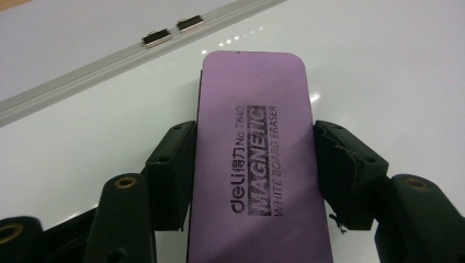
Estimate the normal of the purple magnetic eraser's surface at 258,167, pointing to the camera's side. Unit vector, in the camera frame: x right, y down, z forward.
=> x=0.03, y=-0.41, z=-0.91
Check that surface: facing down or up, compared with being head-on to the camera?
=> Up.
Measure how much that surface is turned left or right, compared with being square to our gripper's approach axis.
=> Right by 3°.
